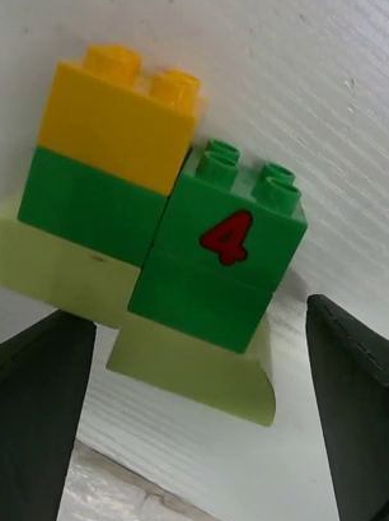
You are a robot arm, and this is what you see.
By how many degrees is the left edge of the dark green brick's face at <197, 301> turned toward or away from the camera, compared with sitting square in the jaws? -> 3 deg away from the camera.
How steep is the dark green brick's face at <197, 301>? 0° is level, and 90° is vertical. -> 1 deg.
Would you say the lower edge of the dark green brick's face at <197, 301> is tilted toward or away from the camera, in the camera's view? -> Away from the camera.
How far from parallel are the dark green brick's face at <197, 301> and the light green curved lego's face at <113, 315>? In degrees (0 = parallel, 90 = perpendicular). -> 2 deg.
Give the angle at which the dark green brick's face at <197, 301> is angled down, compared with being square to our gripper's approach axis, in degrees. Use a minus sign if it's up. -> -28
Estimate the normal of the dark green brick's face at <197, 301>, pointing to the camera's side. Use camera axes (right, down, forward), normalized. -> (-0.09, 0.40, -0.91)
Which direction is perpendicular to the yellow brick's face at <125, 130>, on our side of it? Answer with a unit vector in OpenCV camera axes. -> (-0.09, 0.41, -0.91)
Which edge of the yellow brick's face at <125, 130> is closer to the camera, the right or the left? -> The right edge.
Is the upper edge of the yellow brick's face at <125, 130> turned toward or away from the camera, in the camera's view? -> Toward the camera.
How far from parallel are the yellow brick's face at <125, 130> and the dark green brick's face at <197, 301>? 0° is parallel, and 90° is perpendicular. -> 1 deg.
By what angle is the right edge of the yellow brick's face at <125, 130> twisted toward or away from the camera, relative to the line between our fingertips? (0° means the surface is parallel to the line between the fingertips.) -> 2 deg toward the camera.
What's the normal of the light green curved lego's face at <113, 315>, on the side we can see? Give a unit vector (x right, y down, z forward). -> (-0.07, 0.39, -0.92)
